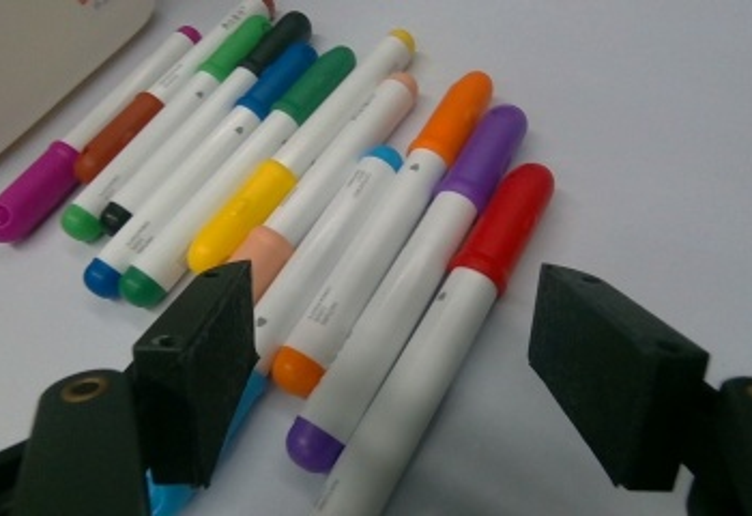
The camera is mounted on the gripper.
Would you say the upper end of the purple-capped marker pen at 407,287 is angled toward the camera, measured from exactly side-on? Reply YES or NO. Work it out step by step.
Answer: Ends: upper 513,105; lower 302,467
Axis, lower to upper (right, down, forward): (0.49, -0.77, 0.40)
Result: NO
